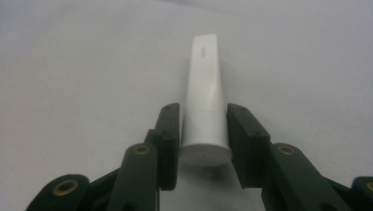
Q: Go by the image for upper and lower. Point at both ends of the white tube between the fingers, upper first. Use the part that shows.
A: (205,35) and (204,165)
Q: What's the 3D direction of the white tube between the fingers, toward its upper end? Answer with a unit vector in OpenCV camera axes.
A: (0.07, -0.81, 0.58)
